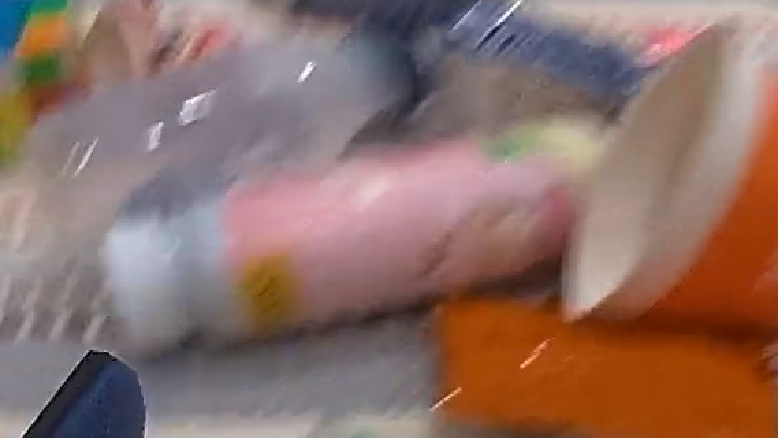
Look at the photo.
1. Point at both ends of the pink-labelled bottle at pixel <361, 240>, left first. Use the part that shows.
<106, 298> and <615, 177>
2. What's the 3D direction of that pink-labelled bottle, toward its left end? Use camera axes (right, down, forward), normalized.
[-0.95, 0.23, -0.19]
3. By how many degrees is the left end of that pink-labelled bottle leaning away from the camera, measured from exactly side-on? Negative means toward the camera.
-10
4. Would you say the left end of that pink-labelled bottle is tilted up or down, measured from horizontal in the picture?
down
